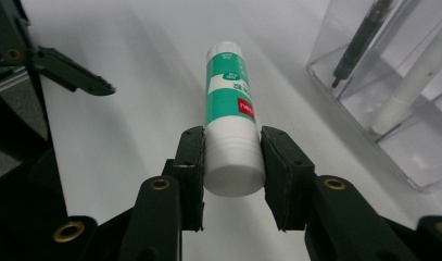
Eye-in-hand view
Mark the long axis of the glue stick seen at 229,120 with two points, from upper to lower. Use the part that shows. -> 222,41 and 236,196
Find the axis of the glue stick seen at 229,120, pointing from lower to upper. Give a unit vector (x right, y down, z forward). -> (-0.04, -0.79, 0.62)
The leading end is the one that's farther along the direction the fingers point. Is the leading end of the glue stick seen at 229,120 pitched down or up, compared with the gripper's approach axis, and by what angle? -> 34 deg up
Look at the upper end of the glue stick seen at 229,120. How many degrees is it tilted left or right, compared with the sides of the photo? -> 5 deg left
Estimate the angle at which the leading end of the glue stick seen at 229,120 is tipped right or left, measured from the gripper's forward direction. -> 1 deg left
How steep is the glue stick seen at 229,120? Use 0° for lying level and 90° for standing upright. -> 13 deg
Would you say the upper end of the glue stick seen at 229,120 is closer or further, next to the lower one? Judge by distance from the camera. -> further
